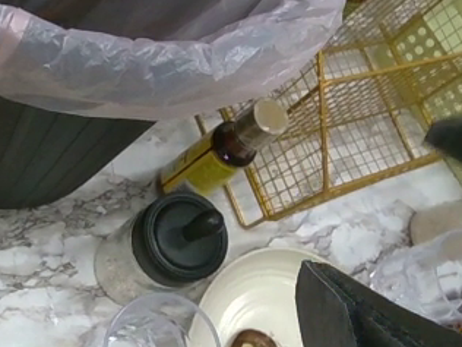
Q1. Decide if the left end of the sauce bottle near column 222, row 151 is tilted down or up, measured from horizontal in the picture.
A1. Down.

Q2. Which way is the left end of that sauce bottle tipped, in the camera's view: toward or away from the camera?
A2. Away.

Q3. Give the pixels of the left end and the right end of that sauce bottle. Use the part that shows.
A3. column 163, row 193 and column 283, row 108

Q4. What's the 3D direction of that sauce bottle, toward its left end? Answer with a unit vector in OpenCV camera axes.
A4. (-0.56, 0.36, 0.75)

